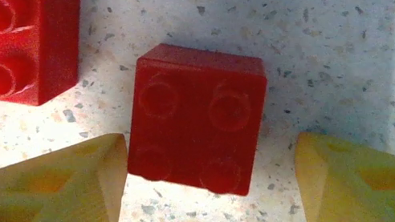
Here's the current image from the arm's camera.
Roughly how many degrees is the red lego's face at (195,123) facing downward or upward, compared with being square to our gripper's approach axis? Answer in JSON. {"direction": "up", "degrees": 18}
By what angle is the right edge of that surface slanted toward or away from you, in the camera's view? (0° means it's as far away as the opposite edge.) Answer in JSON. {"direction": "toward", "degrees": 7}
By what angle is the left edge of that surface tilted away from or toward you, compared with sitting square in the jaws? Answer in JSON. {"direction": "away", "degrees": 4}
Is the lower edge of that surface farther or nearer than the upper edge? Farther
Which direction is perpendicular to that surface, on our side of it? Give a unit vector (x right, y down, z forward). [-0.10, 0.38, -0.92]
